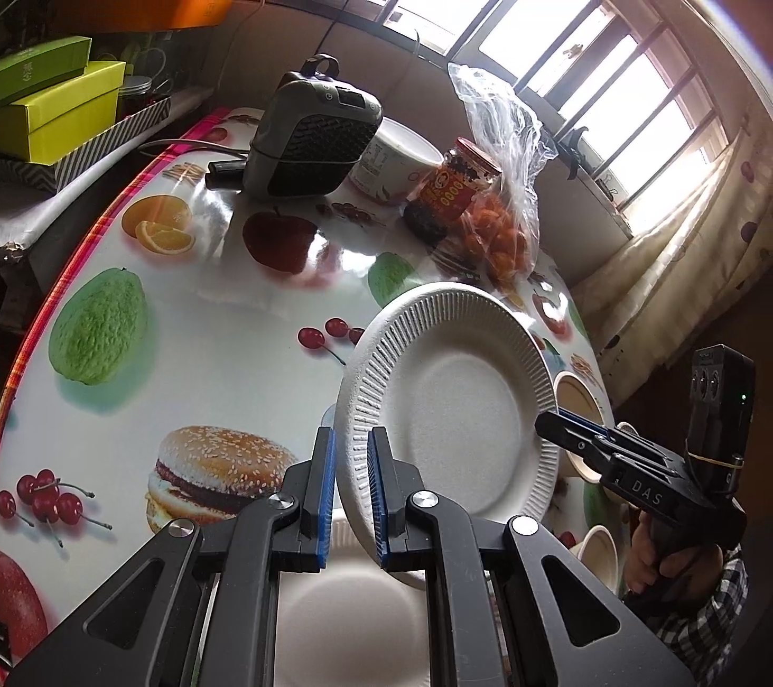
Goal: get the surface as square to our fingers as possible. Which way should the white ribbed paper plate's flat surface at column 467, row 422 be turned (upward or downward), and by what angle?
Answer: Turn it 35 degrees downward.
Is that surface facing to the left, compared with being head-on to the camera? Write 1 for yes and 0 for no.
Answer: 0
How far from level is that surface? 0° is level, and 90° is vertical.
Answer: 10 degrees.
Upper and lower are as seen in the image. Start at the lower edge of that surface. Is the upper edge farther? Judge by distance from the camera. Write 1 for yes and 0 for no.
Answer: 1
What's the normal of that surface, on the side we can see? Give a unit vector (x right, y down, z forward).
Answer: (0.52, -0.33, -0.79)
